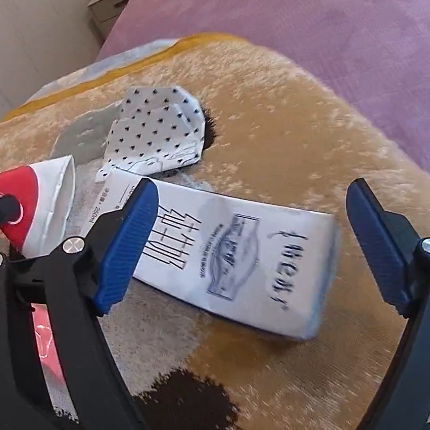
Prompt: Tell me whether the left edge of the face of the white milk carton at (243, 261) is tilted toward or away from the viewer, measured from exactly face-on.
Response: Away from the viewer.

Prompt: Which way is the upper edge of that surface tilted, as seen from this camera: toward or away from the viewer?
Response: Away from the viewer.

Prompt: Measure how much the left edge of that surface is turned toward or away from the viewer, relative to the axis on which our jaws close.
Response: Away from the viewer by 16 deg.

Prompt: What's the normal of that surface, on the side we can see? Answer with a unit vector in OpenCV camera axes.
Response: (-0.39, -0.33, -0.86)

